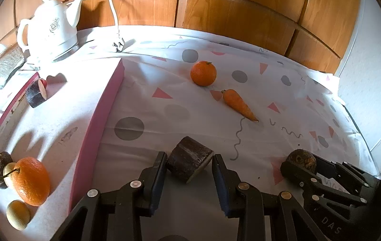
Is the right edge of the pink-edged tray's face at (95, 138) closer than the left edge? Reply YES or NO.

NO

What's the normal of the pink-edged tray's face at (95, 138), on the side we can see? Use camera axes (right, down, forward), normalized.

(0.98, 0.02, 0.20)

